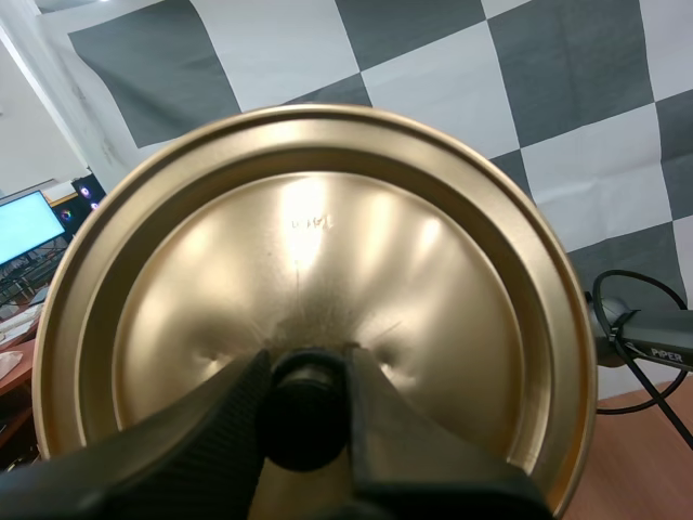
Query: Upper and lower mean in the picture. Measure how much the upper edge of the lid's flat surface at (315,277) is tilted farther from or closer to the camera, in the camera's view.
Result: Farther by 1°
